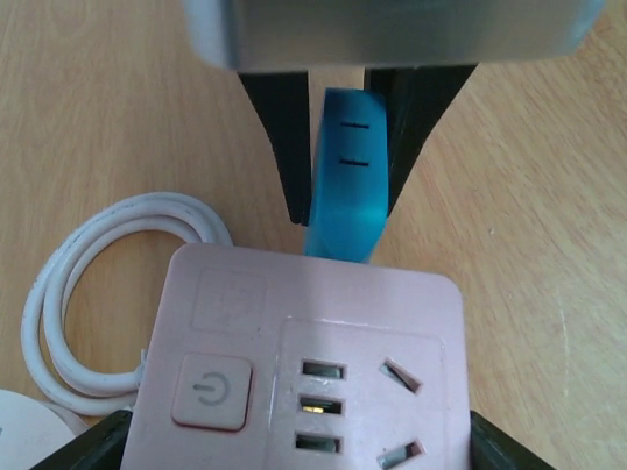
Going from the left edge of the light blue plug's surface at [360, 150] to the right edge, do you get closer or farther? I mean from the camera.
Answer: farther
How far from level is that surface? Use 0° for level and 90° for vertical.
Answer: 17°
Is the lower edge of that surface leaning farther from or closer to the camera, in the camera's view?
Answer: closer
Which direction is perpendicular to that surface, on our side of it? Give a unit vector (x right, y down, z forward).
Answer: (0.09, -0.53, -0.84)
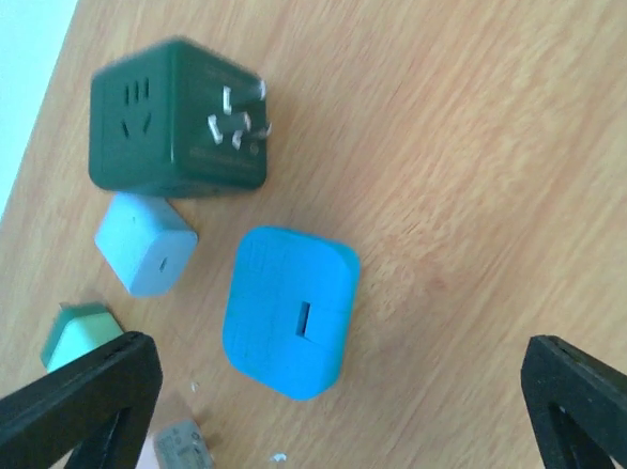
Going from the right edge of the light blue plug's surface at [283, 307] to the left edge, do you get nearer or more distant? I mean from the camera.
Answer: more distant
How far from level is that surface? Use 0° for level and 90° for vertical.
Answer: 2°
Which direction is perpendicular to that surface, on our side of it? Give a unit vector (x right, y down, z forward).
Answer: (-0.52, -0.01, -0.85)
